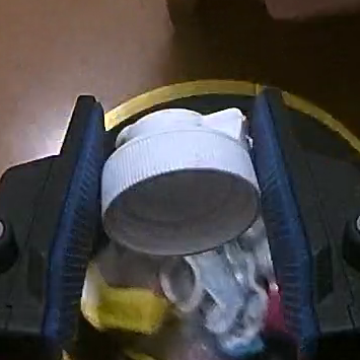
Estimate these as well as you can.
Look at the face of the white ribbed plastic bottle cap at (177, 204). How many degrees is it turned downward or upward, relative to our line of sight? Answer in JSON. {"direction": "down", "degrees": 56}
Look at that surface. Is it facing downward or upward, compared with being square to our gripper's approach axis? down
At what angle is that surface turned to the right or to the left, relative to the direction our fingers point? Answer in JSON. {"direction": "right", "degrees": 4}
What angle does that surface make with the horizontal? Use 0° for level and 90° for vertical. 69°
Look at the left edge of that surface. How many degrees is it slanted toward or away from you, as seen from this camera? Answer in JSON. {"direction": "toward", "degrees": 8}
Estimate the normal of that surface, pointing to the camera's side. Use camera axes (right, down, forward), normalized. (0.08, 0.81, -0.58)
